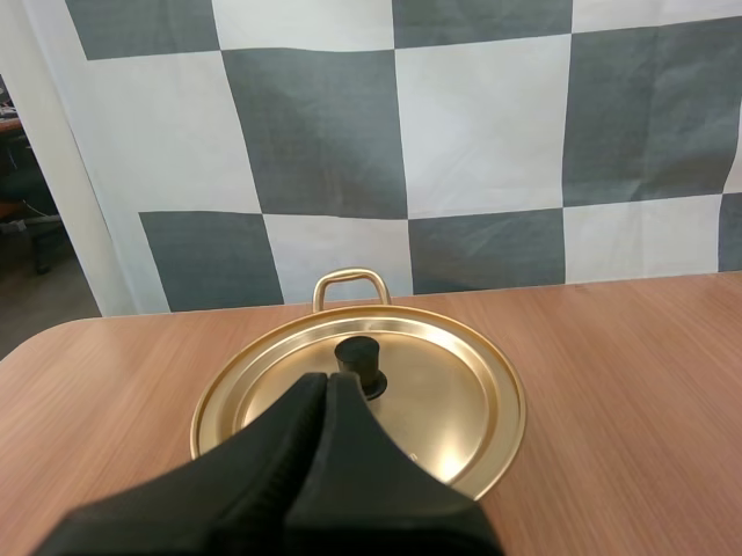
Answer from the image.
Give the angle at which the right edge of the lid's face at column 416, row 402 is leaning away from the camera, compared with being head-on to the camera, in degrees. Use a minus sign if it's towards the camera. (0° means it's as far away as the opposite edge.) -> -6
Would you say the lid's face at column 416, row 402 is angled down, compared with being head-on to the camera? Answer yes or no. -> no
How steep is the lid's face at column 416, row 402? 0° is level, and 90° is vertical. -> 2°
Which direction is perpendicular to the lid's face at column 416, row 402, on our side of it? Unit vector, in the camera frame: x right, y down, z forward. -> x=-0.13, y=-0.88, z=-0.46
